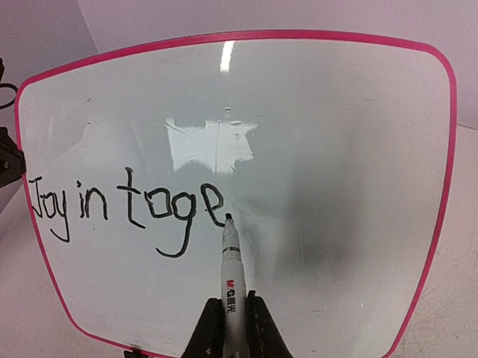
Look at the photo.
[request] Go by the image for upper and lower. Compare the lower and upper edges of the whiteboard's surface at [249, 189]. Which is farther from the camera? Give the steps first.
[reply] Normal (right, down, forward): x=-0.13, y=0.24, z=-0.96
Result: lower
